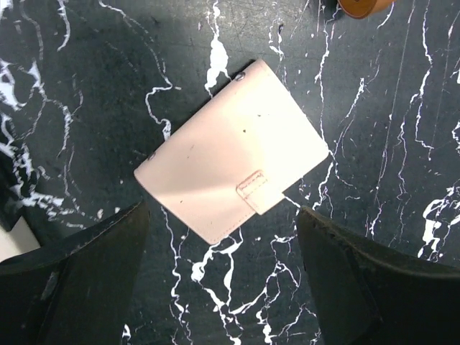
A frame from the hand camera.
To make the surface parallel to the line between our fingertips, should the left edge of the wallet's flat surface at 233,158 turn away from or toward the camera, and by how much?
turn it away from the camera by 8°
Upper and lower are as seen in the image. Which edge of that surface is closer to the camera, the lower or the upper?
upper
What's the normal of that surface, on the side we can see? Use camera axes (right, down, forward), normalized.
x=0.14, y=0.40, z=-0.91
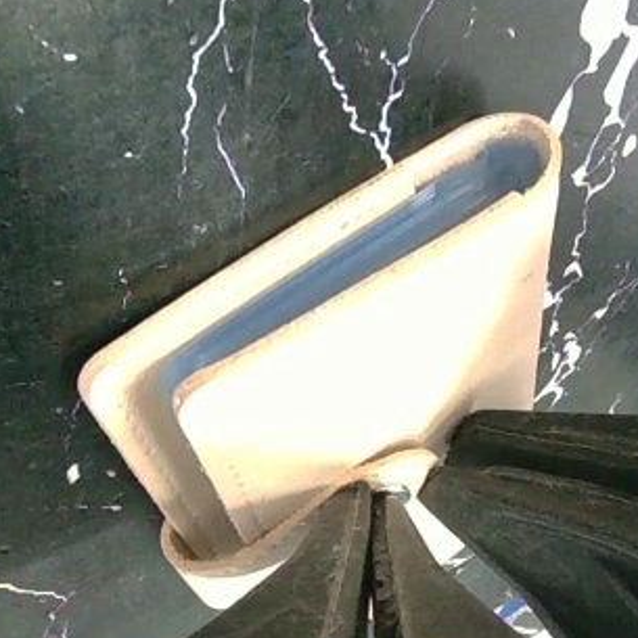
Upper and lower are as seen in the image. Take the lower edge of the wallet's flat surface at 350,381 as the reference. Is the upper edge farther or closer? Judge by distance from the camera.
closer
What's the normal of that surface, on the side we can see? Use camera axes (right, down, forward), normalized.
x=0.54, y=0.61, z=-0.58
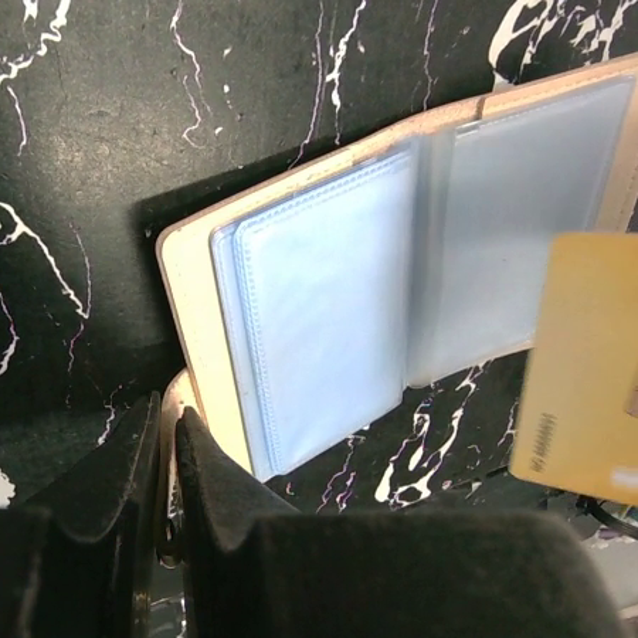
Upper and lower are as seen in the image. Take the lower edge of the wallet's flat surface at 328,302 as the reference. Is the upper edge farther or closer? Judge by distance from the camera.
closer
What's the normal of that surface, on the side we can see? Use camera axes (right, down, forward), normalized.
x=0.62, y=0.41, z=-0.67
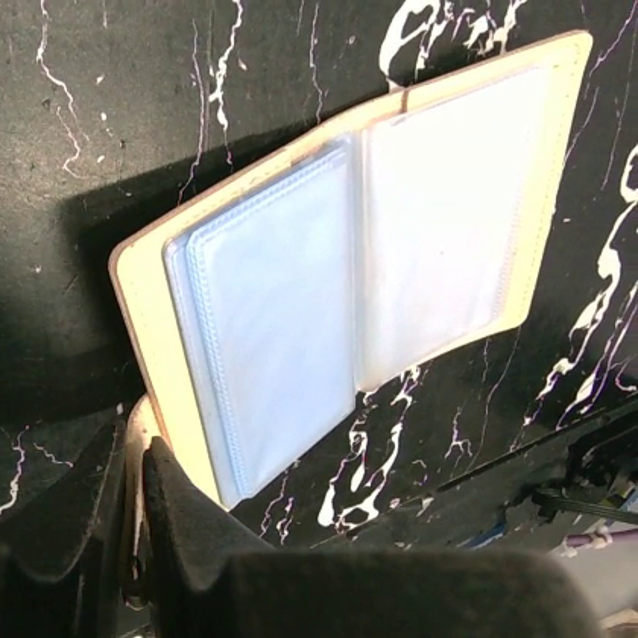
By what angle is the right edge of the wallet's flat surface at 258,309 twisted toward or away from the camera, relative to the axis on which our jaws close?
away by 37°
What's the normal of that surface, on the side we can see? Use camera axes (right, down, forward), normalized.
x=0.78, y=0.30, z=-0.55
